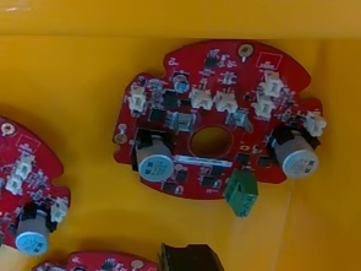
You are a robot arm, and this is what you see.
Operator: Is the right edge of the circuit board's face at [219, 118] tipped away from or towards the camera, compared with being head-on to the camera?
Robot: Away from the camera.
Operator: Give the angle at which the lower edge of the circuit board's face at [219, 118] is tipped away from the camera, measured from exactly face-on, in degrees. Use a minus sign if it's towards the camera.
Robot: 38
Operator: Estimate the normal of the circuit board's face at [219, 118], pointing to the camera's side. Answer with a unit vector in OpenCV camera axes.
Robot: x=0.17, y=0.63, z=-0.76
